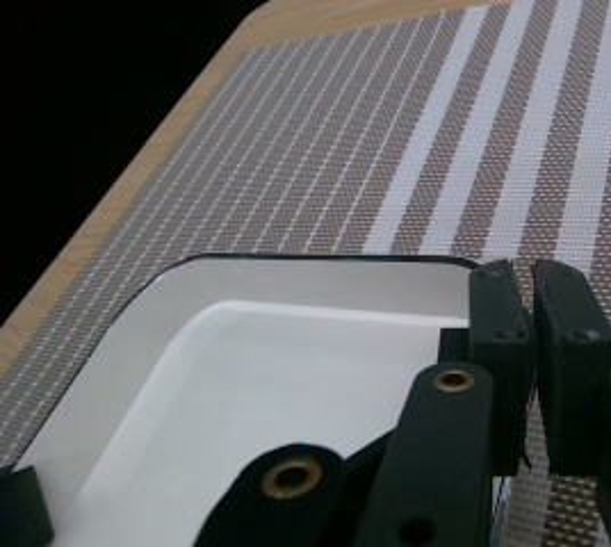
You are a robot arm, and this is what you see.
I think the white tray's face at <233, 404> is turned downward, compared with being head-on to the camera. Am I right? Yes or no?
no
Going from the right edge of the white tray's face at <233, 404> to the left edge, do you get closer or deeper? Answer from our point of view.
deeper
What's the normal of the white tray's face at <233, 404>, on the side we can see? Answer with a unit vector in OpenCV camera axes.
x=-0.55, y=-0.53, z=-0.64
